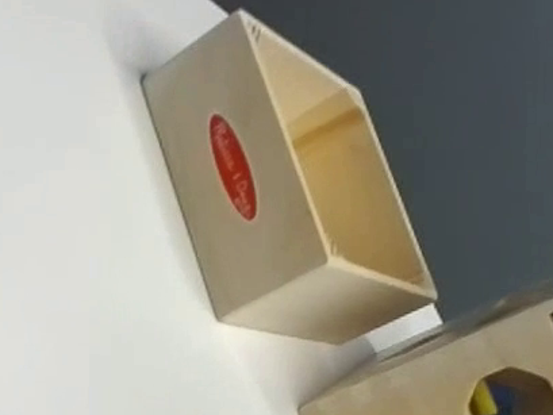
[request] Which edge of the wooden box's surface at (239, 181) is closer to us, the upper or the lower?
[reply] the lower edge
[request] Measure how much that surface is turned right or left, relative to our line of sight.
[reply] 31 degrees left
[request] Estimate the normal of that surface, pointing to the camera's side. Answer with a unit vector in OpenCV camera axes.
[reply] (-0.47, -0.19, -0.86)
